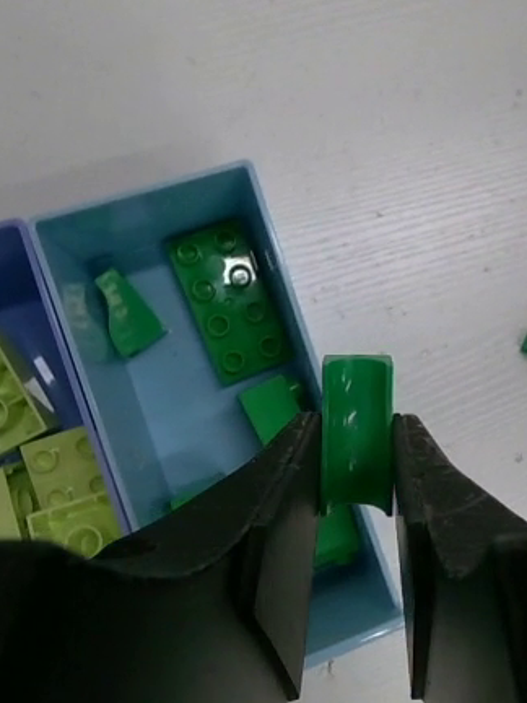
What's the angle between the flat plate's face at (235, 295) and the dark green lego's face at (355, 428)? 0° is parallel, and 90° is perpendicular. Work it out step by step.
Normal (right, down, forward): (0.01, -0.02, -1.00)
Other normal: (-0.10, -0.09, -0.99)
Result: 7 deg.
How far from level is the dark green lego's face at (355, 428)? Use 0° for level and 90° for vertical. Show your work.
Normal (right, down, forward): (-0.10, -0.09, -0.99)
Up: (0.01, -0.05, -1.00)
Result: 7 deg.
